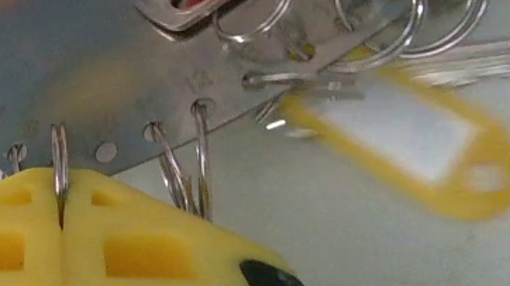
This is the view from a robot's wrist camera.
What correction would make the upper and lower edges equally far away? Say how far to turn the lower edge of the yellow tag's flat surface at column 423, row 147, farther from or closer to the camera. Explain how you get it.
Normal (right, down, forward): (-0.13, -0.01, -0.99)
Result: turn it 1 degree farther from the camera
